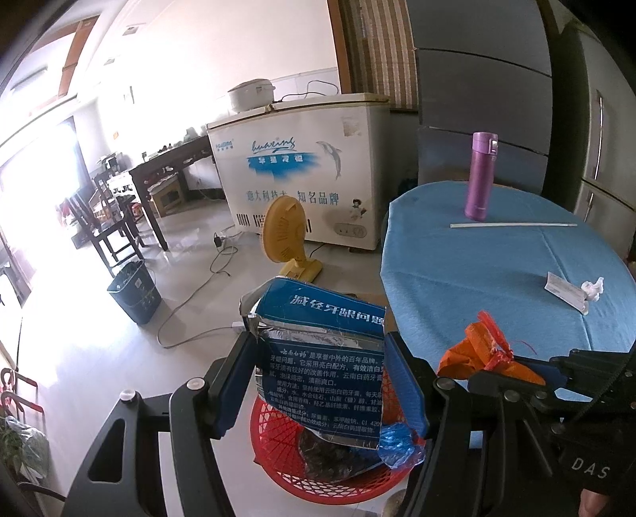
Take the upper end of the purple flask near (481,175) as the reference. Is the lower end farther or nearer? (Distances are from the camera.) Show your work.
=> Ends: lower (474,220); upper (485,131)
Axis, upper to lower (right, down, forward): (0.15, 0.78, 0.61)
Result: farther
